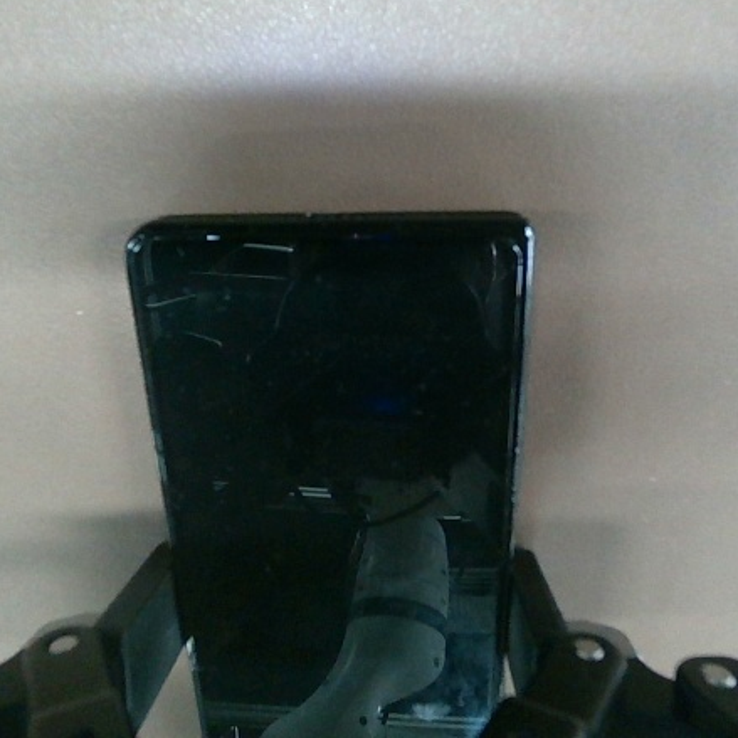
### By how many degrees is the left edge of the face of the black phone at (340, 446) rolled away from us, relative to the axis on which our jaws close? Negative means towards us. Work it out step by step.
Normal (right, down, forward): x=-0.07, y=0.37, z=-0.92
Line between the fingertips: x=1.00, y=-0.01, z=-0.03
Result: 3

